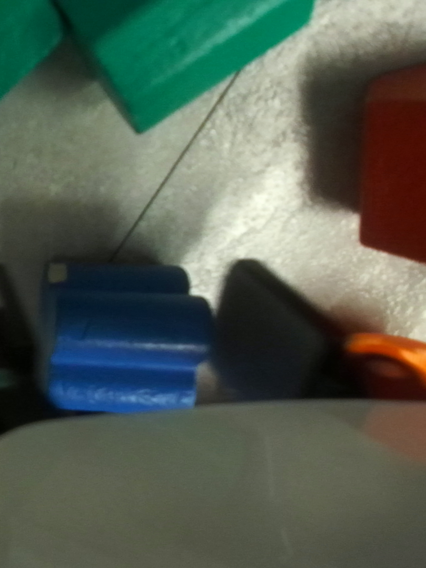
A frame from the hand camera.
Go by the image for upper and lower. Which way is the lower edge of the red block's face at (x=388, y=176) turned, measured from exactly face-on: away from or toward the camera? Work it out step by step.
Normal (right, down, forward): [-0.76, 0.34, -0.55]
Result: away
